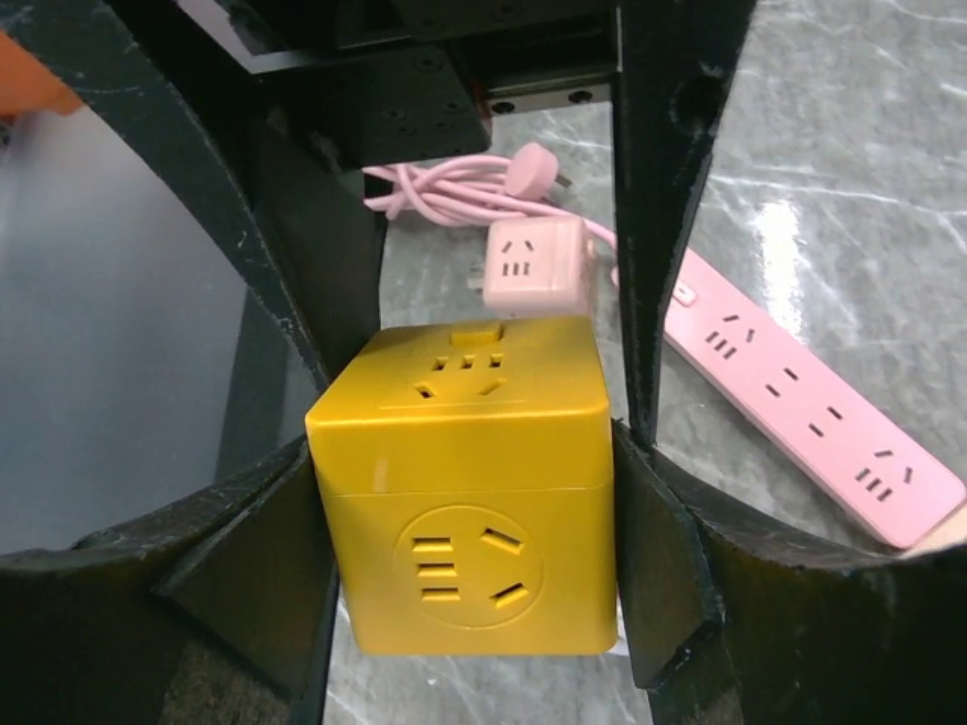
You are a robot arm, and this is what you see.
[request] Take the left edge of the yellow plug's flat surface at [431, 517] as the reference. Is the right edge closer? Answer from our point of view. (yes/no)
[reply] yes
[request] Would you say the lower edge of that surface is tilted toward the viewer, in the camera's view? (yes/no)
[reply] no
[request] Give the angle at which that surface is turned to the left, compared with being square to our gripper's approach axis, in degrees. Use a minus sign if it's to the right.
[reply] 5
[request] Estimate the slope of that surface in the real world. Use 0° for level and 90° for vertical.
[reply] 37°
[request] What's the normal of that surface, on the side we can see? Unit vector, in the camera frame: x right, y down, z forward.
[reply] x=-0.10, y=0.34, z=-0.93
